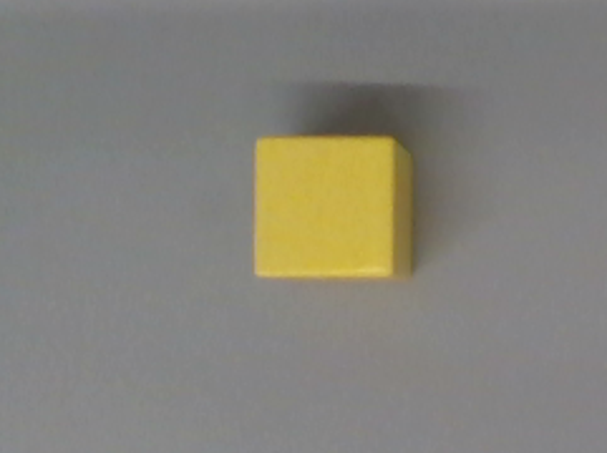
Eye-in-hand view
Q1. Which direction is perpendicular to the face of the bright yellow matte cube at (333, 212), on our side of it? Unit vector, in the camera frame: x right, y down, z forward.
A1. [-0.19, -0.11, -0.98]

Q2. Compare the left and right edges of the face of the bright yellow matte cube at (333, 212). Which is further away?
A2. the left edge

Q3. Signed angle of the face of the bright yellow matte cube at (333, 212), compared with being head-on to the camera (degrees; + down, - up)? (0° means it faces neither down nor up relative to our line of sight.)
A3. -7

